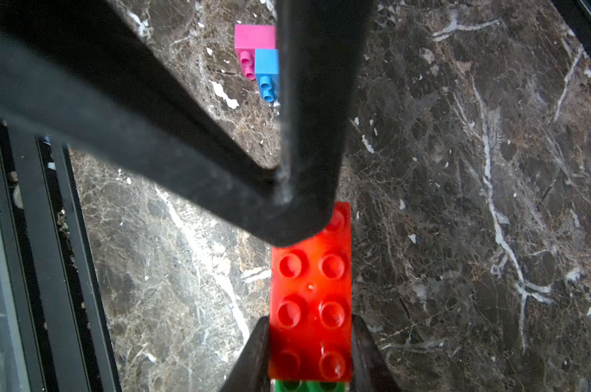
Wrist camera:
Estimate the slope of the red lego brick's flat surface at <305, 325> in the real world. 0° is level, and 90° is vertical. 8°.
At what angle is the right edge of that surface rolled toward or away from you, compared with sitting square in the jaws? 4° toward.
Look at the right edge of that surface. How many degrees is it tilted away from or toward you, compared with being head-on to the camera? 4° toward.
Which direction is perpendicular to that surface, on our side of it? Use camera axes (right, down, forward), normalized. (-0.12, -0.21, -0.97)
